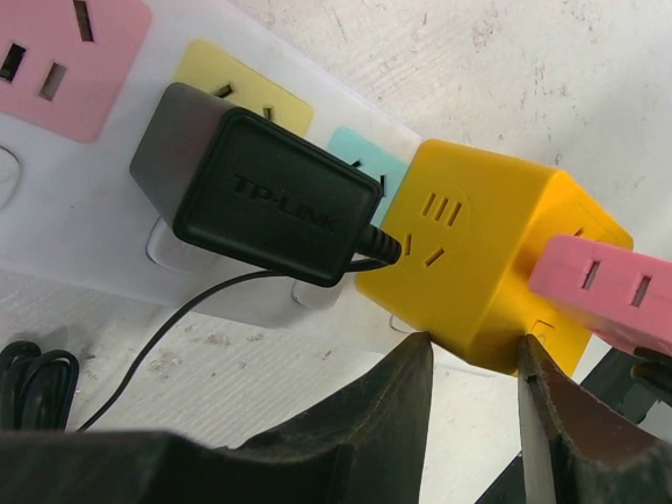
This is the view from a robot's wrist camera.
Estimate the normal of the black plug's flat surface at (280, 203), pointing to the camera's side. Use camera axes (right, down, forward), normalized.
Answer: x=0.33, y=0.29, z=-0.90
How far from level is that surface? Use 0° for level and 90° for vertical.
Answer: 8°
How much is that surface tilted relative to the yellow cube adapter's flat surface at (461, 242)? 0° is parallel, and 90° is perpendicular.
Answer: 80°
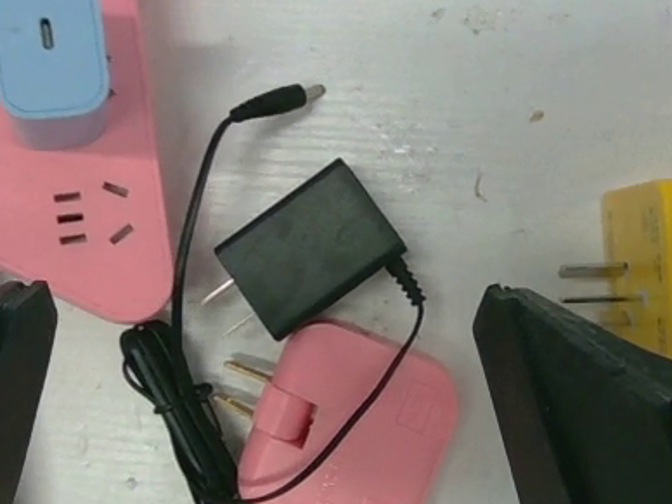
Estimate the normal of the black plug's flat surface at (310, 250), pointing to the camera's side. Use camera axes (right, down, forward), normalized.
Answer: x=-0.10, y=0.00, z=-0.99
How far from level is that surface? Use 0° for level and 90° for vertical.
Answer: 1°
